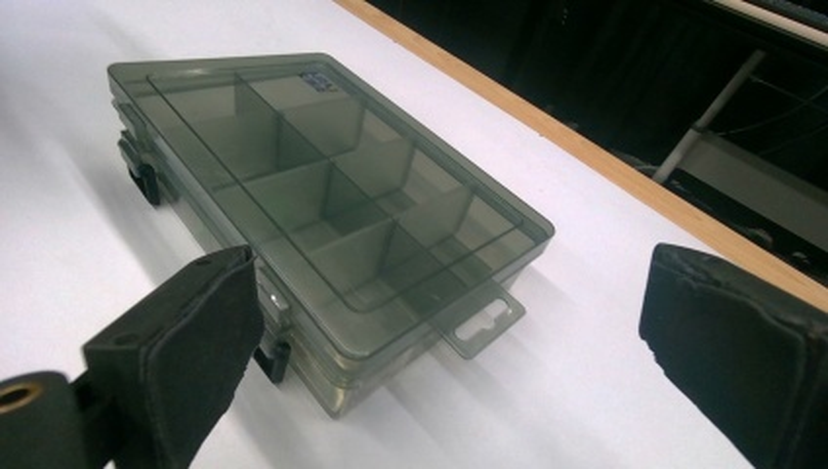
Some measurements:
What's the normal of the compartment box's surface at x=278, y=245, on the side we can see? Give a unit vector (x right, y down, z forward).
[0.31, -0.77, -0.56]

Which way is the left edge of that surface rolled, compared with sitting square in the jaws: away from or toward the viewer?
Toward.

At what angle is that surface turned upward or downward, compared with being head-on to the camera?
49° up.

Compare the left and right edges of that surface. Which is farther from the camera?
Right.

